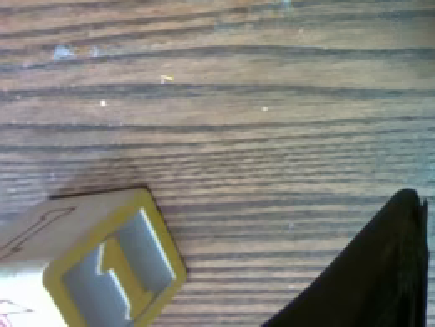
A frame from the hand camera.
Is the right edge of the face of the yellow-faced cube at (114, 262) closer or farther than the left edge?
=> Farther
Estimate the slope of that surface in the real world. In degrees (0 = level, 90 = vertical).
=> 89 degrees
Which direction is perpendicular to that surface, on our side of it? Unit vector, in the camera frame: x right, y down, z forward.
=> (0.77, -0.08, -0.63)
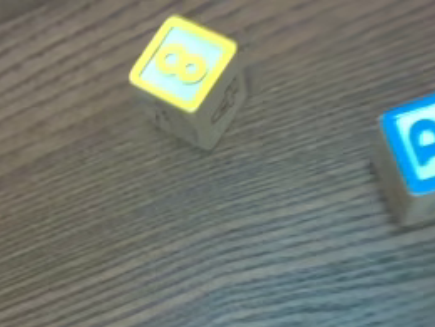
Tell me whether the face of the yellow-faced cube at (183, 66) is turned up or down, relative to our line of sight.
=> Up
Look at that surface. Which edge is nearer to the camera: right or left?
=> Right
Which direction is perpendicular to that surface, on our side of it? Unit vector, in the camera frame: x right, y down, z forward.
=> (-0.15, -0.35, -0.93)
